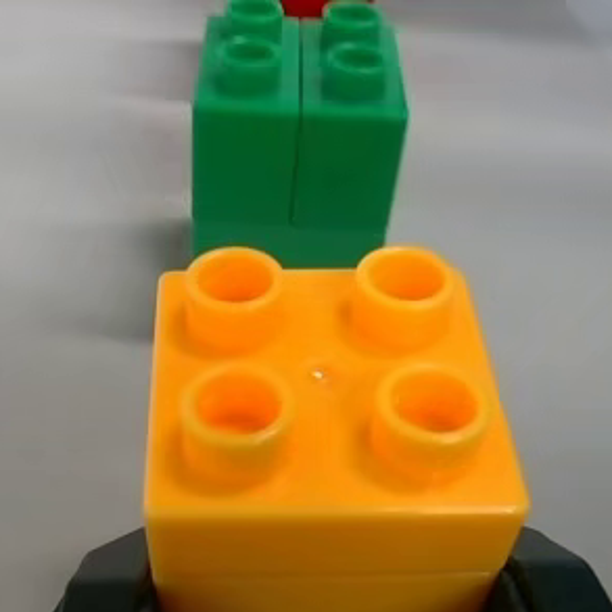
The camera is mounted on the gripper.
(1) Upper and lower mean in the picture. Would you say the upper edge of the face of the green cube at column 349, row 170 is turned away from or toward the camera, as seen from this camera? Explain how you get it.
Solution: Normal (right, down, forward): (0.07, 0.55, -0.83)
Result: Toward the camera
